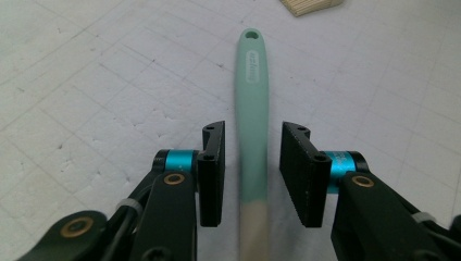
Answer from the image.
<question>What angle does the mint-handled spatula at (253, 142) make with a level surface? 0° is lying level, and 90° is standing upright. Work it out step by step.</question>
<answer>Ends: upper (251, 28); lower (255, 260)
Axis, lower to upper (right, down, forward): [0.03, -0.90, 0.43]
Up: [0.01, -0.47, -0.88]
Result: 3°.</answer>
